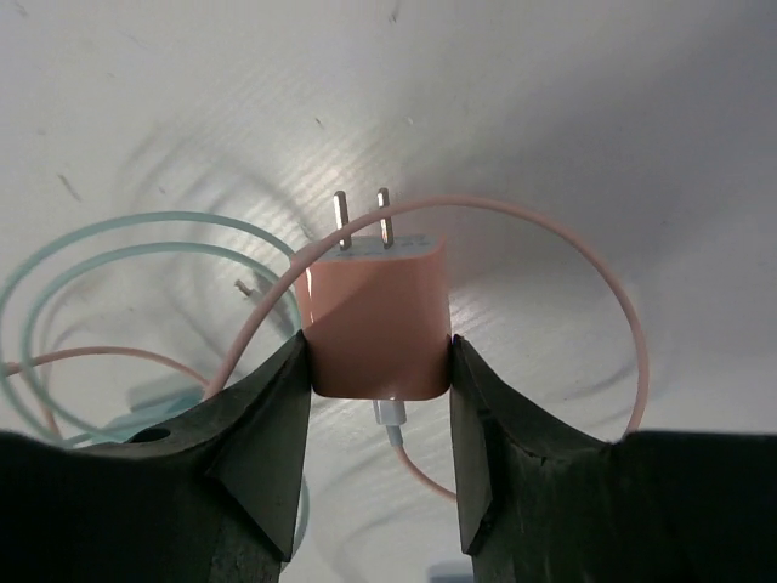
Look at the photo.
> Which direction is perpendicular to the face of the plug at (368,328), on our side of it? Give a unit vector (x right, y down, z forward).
[-0.18, 0.31, -0.93]
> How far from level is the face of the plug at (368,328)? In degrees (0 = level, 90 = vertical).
5°
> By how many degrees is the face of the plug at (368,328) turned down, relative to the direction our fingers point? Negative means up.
-32
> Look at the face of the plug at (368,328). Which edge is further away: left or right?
left
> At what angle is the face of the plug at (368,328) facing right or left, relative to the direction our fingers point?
10° left
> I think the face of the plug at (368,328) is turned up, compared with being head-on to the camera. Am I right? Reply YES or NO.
NO
